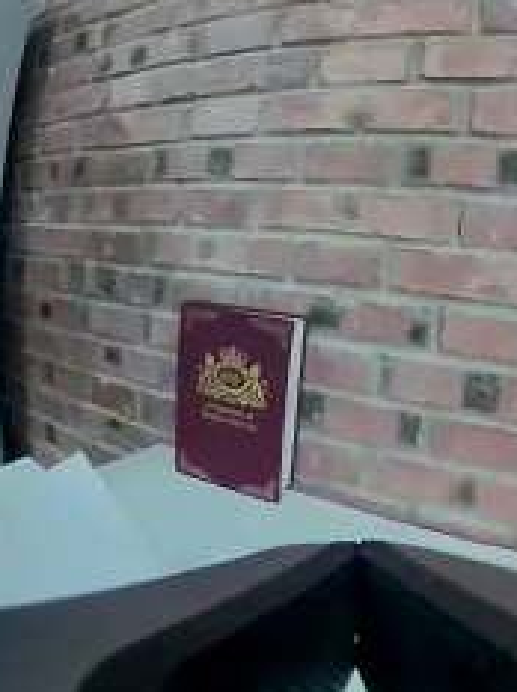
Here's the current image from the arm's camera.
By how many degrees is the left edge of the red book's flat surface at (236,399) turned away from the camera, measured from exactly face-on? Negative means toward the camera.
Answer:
34
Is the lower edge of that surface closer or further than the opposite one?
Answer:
further
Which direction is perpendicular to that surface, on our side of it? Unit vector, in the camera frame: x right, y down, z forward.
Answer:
(-0.51, 0.12, -0.85)
